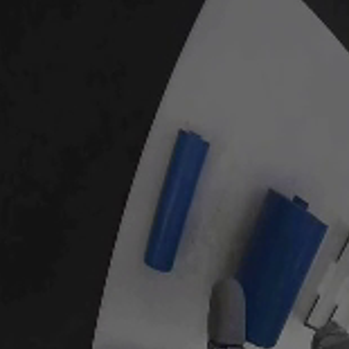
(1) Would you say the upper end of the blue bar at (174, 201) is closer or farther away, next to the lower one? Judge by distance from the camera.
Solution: closer
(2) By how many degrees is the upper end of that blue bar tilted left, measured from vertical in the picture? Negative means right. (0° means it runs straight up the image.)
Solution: -17
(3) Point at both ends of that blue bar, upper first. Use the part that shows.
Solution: (196, 134) and (155, 269)
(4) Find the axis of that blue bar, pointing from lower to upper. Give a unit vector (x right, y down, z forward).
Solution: (0.34, -0.93, -0.10)
